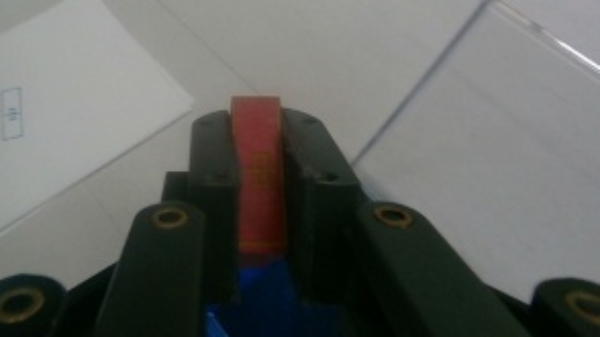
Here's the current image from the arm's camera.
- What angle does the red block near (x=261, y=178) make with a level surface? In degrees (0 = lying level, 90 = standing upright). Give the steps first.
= Ends: upper (x=259, y=95); lower (x=264, y=264)
Axis, lower to upper (right, down, forward): (-0.06, -0.91, 0.41)
Up: (0.13, -0.42, -0.90)
Result: 0°
